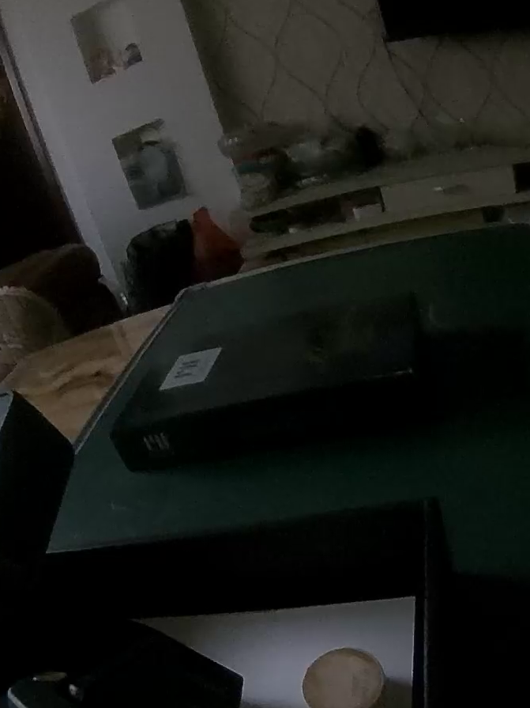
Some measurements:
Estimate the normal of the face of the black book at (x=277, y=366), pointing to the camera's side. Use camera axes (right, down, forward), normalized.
[-0.32, -0.85, -0.42]
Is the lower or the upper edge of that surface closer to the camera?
the lower edge
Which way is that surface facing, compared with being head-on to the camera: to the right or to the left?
to the left
